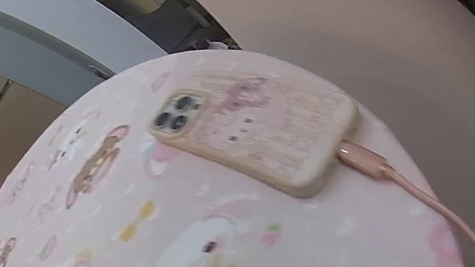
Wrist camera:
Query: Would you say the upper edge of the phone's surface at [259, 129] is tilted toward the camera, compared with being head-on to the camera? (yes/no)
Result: No
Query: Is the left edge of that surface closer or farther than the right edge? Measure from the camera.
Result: Farther
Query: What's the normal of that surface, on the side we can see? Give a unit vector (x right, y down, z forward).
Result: [-0.47, -0.59, -0.66]
